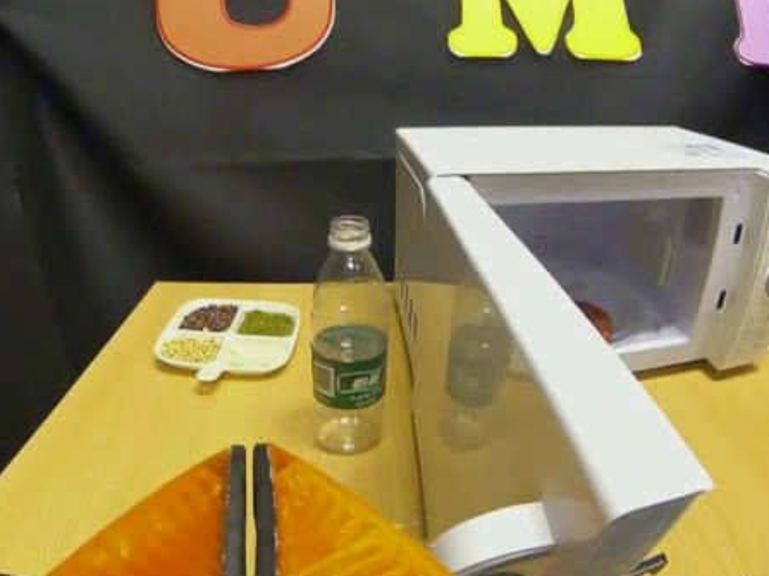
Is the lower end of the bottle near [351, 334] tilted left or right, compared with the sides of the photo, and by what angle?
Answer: 0 degrees.
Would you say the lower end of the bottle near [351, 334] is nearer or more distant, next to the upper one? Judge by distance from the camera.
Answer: More distant.
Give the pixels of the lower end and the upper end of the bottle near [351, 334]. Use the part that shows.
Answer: [349, 453] and [348, 215]
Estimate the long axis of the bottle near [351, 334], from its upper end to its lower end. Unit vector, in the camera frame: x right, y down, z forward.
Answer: (0.00, 0.95, 0.33)
